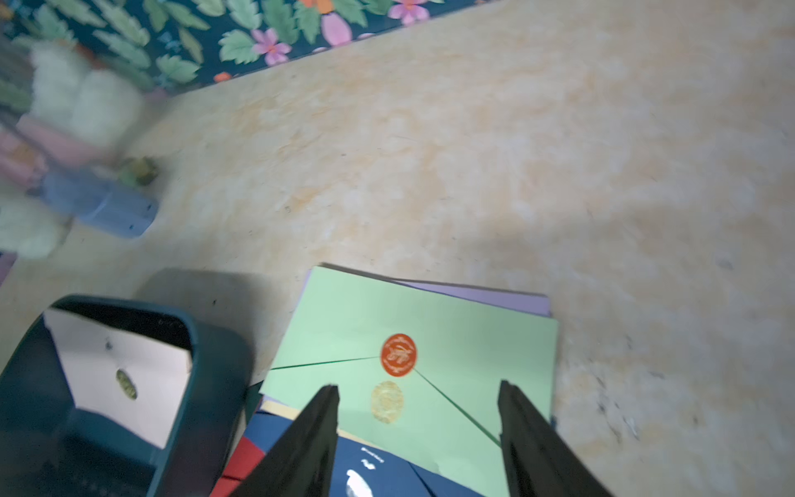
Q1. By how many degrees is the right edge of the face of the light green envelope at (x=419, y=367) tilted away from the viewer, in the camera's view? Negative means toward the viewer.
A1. -14

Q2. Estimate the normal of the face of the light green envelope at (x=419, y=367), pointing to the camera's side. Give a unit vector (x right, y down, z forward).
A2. (-0.30, -0.43, -0.85)

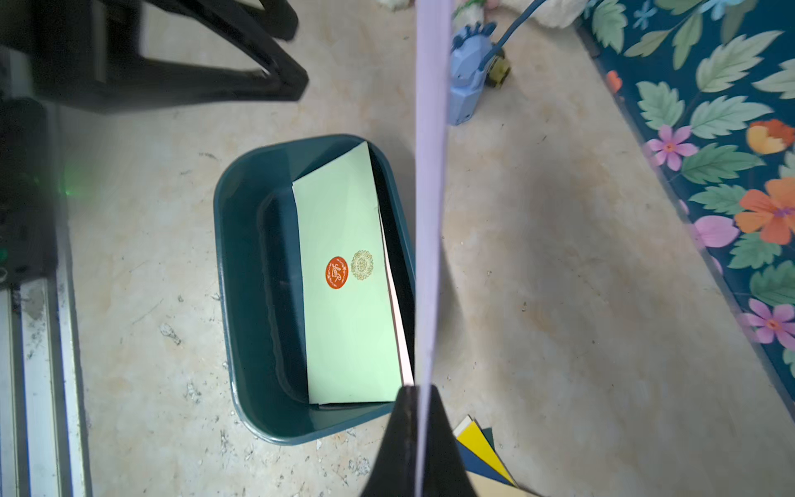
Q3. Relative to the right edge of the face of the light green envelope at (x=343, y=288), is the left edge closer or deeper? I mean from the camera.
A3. Deeper

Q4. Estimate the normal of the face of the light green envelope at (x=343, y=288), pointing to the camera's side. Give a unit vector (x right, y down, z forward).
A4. (-0.52, -0.04, -0.85)

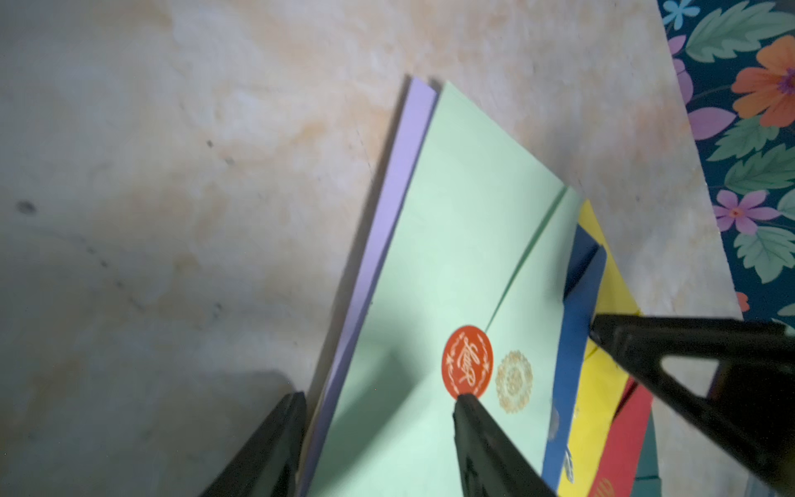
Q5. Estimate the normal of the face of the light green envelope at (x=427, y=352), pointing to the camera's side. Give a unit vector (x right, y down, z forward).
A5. (0.42, -0.08, -0.90)

